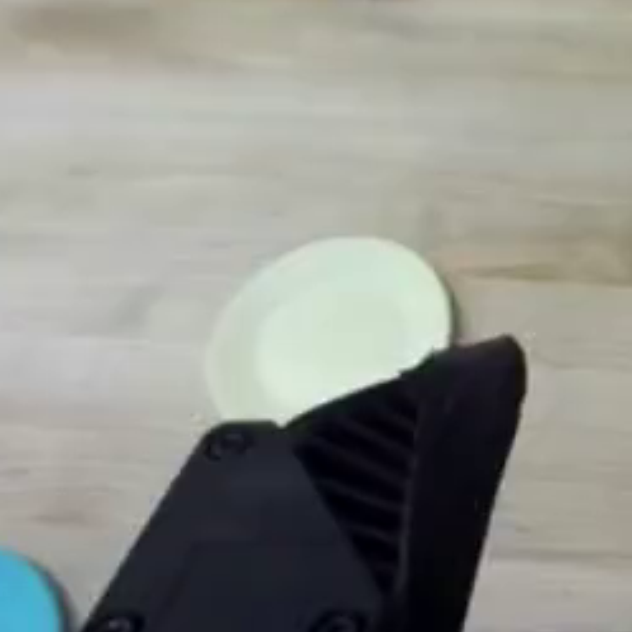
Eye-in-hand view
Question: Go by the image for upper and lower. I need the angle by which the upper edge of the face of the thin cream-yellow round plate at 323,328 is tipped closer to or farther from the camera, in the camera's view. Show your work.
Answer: Normal (right, down, forward): x=-0.42, y=-0.44, z=-0.80
Result: 28° farther

